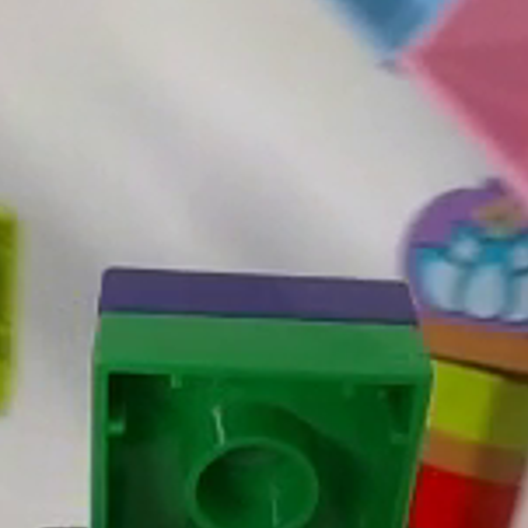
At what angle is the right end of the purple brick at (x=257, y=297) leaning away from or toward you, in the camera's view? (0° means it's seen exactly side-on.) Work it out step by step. Ends: right (x=415, y=304); left (x=99, y=291)
Axis, left to right (right, down, forward): (1.00, 0.04, 0.06)
Result: Away by 3 deg
